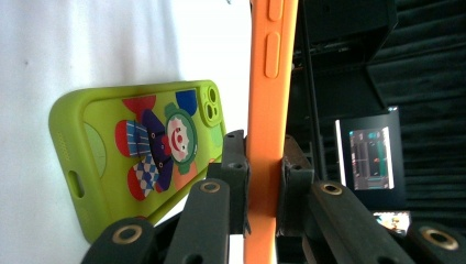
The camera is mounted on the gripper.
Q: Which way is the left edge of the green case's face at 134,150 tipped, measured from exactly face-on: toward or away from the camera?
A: toward
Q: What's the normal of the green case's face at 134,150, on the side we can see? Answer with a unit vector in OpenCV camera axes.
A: [0.94, -0.11, -0.34]
